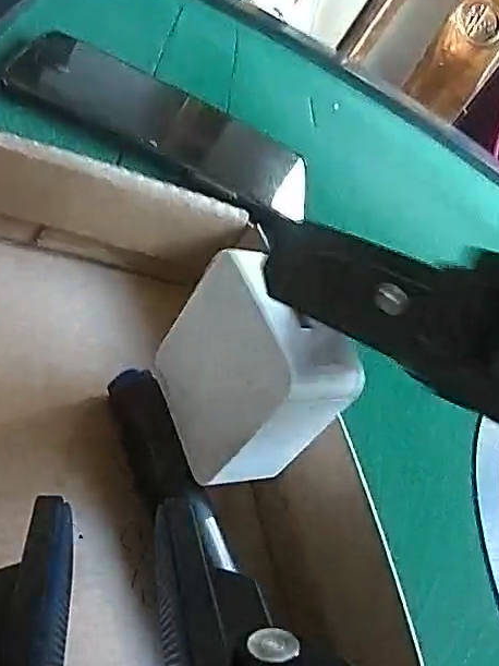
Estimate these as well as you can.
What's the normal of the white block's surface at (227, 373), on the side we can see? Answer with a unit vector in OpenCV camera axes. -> [-0.73, -0.01, -0.69]
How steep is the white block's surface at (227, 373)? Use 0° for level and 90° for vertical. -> 89°
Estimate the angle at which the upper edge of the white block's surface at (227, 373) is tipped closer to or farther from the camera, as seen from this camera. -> 2° closer
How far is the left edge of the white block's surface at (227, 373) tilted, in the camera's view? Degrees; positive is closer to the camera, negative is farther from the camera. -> -48
